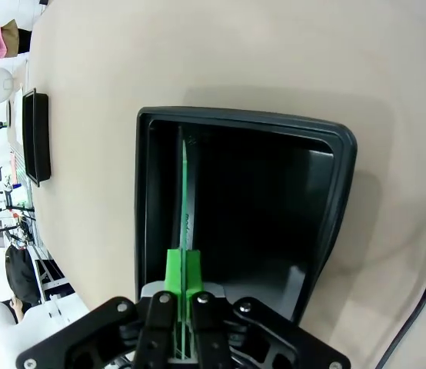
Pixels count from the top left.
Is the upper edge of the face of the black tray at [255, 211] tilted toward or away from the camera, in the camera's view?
Toward the camera.
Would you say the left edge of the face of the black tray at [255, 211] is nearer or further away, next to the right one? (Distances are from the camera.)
Further away.
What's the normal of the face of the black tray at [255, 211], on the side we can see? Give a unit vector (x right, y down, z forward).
[-0.67, 0.15, -0.72]
